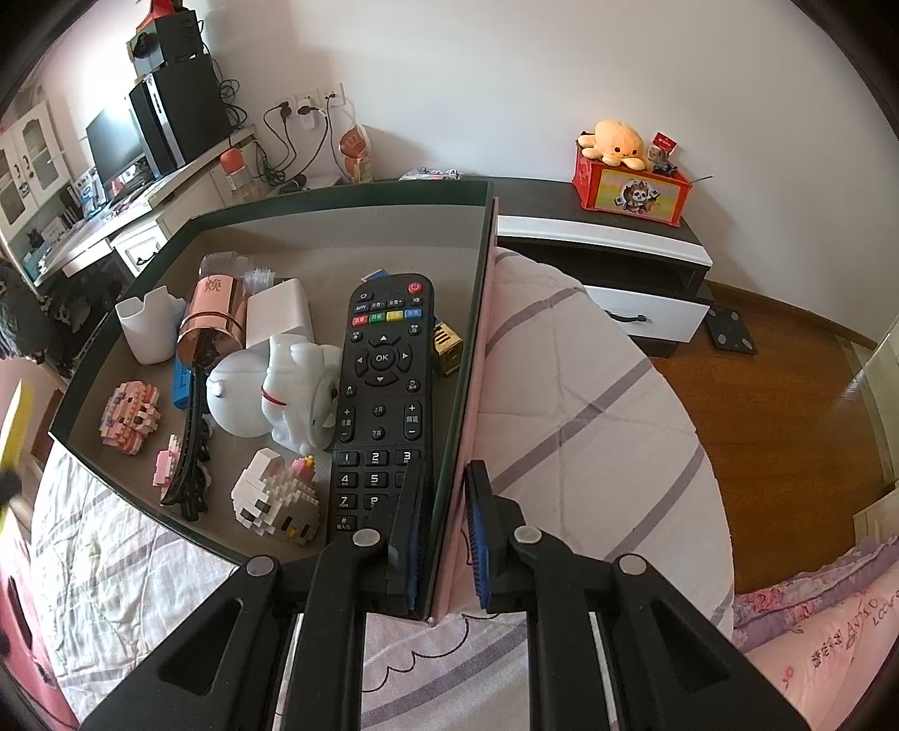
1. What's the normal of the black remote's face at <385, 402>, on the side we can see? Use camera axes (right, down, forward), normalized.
x=-0.15, y=-0.49, z=-0.86
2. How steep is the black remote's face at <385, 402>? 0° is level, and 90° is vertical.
8°
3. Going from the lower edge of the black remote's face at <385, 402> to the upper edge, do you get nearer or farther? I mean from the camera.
farther
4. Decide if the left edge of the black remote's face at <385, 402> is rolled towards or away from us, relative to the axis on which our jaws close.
away
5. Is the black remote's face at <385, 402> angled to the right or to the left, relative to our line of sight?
left
